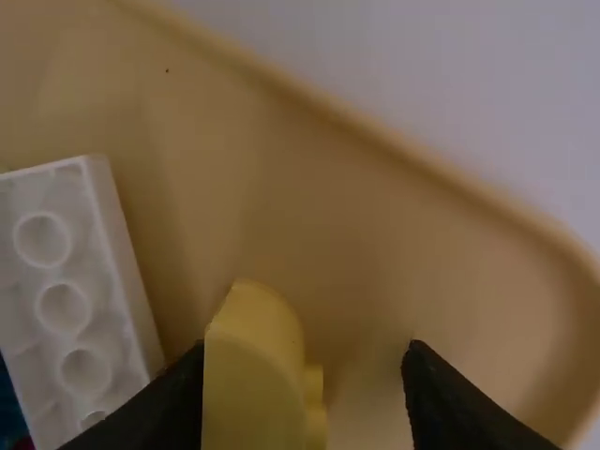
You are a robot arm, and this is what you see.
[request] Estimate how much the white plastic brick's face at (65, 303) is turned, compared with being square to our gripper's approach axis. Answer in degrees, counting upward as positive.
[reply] 19
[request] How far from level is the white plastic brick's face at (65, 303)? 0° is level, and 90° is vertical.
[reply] 1 degree
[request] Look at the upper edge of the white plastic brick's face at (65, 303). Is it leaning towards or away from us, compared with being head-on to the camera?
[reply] Towards us
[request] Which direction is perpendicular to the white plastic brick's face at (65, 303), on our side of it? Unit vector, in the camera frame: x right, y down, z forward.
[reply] x=-0.04, y=0.12, z=-0.99
